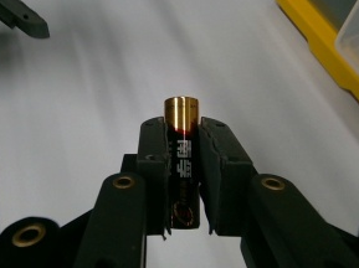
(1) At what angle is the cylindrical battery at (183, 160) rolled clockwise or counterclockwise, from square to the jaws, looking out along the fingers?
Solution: 1 degree CCW
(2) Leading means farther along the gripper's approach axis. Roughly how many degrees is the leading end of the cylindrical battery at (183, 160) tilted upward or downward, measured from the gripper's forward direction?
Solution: 52 degrees up
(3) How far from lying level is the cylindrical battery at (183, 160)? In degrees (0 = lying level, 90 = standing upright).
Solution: 5 degrees
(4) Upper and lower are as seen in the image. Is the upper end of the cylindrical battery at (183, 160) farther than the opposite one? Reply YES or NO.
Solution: YES
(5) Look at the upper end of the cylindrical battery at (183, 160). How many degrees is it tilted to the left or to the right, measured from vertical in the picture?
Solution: 3 degrees left
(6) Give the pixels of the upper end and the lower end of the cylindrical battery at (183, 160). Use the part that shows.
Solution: (180, 97) and (186, 229)
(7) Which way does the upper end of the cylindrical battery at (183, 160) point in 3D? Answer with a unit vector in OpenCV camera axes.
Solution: (-0.04, -0.96, 0.29)
